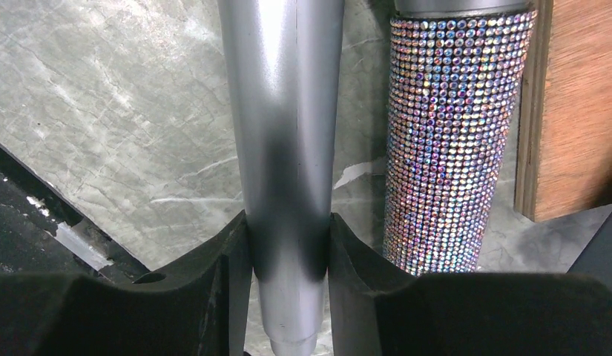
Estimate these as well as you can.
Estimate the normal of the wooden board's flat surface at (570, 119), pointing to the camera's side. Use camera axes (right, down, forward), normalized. x=0.05, y=0.47, z=-0.88
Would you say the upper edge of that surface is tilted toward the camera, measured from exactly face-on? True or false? True
